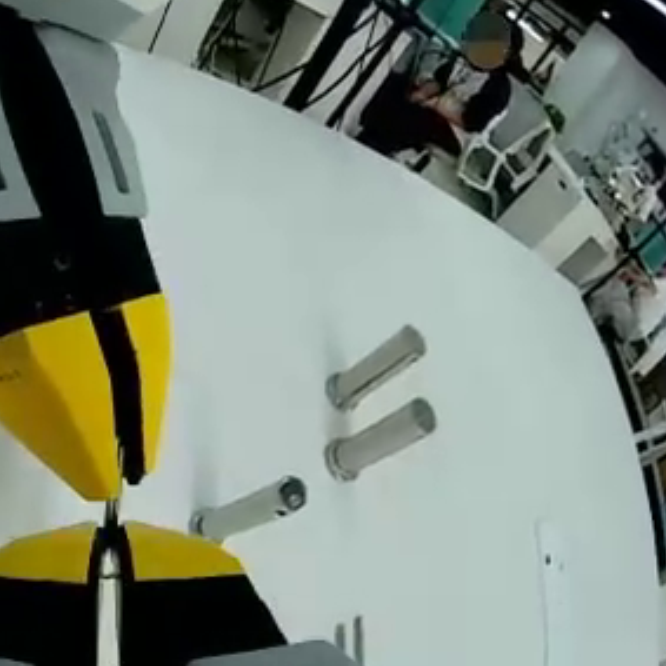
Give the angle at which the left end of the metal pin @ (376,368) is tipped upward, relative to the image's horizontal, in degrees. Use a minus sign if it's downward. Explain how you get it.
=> Ends: left (329,399); right (421,336)
Result: -35
